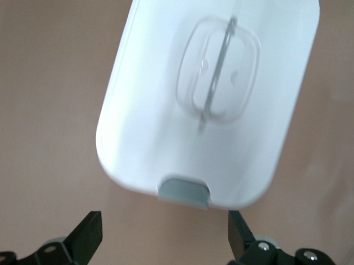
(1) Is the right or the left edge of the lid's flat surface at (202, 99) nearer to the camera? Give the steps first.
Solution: Normal (right, down, forward): (0.20, 0.09, -0.98)
Result: The left edge
